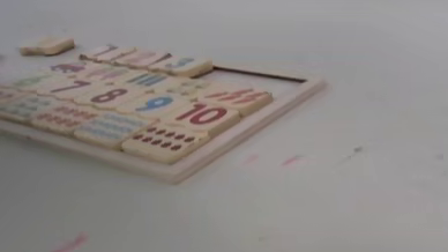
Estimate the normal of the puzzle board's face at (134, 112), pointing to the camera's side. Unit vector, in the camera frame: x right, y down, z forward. x=-0.21, y=-0.89, z=-0.41
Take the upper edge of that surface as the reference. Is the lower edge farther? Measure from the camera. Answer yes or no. No.
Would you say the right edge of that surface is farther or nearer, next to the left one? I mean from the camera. Nearer.
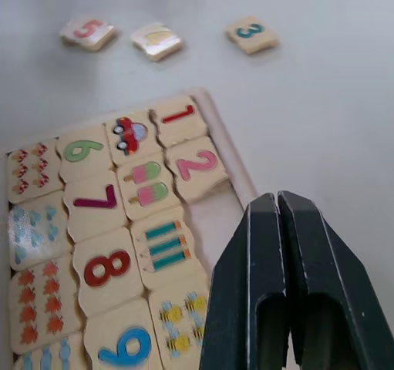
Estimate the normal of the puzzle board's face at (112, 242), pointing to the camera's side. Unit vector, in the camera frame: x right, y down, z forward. x=-0.15, y=-0.49, z=-0.86
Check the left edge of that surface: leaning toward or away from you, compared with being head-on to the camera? Away from me.
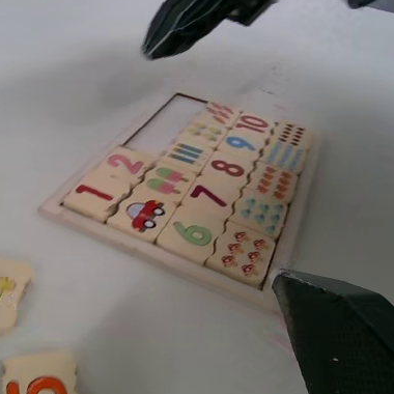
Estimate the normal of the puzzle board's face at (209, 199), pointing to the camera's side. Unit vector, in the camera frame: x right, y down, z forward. x=0.23, y=-0.78, z=-0.58
